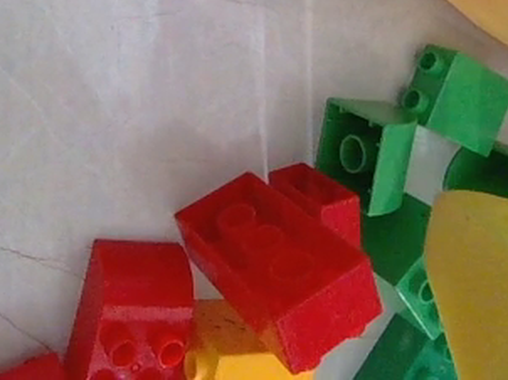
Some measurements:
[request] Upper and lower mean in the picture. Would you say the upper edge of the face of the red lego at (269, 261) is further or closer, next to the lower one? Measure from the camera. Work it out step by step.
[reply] Normal (right, down, forward): x=-0.26, y=-0.81, z=-0.53
Result: further
